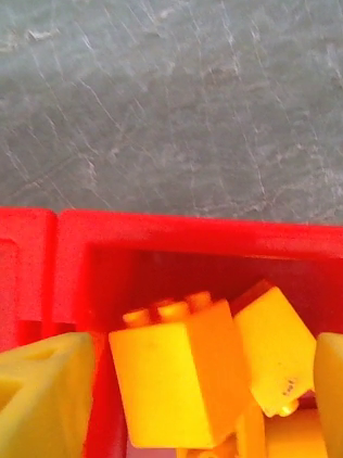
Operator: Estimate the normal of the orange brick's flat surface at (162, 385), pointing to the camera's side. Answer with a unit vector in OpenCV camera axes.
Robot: x=-0.36, y=0.09, z=-0.93
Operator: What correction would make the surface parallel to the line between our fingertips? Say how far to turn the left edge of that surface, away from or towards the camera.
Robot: turn it towards the camera by 17°
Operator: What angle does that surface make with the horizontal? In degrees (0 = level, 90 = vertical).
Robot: 17°
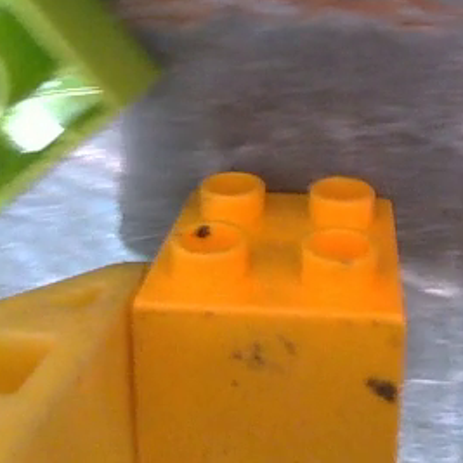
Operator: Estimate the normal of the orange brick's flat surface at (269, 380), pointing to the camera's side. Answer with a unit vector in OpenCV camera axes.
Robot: x=-0.17, y=0.44, z=-0.88
